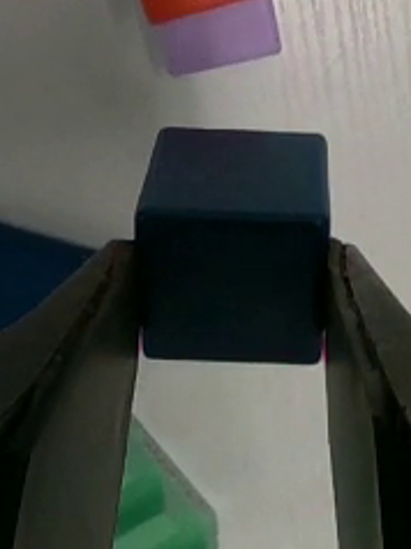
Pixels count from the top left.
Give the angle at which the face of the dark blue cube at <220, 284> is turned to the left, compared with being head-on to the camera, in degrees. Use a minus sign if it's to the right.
3

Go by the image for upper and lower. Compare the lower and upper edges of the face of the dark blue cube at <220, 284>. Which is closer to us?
The upper edge.

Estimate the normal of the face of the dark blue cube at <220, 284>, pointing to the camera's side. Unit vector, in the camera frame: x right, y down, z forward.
x=-0.06, y=0.57, z=-0.82

